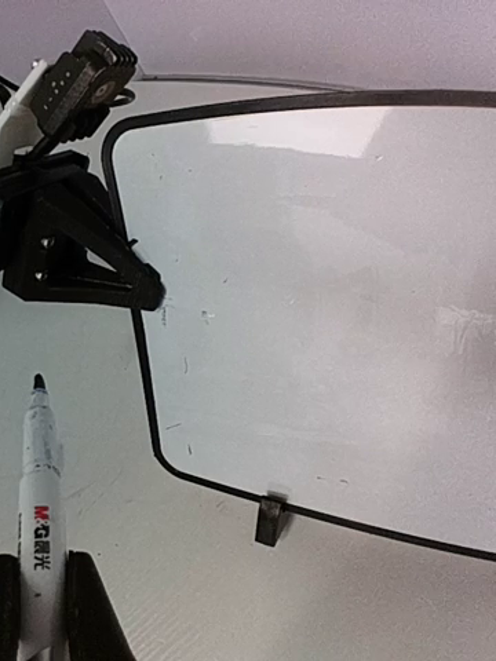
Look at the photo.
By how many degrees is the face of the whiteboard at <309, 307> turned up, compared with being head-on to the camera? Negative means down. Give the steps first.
Normal (right, down, forward): x=-0.35, y=0.45, z=-0.82
Result: -25
